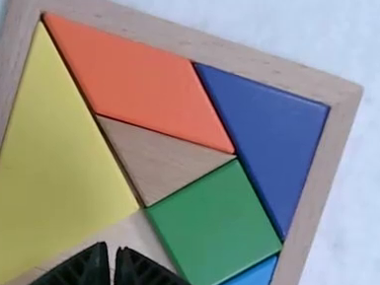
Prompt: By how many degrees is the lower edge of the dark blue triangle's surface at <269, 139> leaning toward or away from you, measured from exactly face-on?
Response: toward by 5 degrees

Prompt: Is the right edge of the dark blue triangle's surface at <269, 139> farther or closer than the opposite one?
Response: farther

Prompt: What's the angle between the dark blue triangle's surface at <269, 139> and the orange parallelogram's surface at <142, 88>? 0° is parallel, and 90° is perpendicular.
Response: 2 degrees

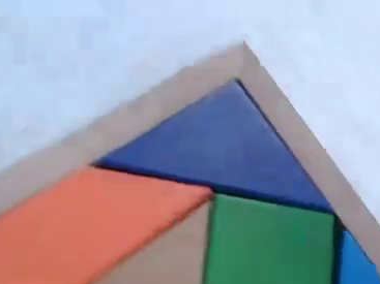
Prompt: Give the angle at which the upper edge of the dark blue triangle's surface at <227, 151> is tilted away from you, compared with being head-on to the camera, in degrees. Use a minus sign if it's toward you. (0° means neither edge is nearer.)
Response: 25

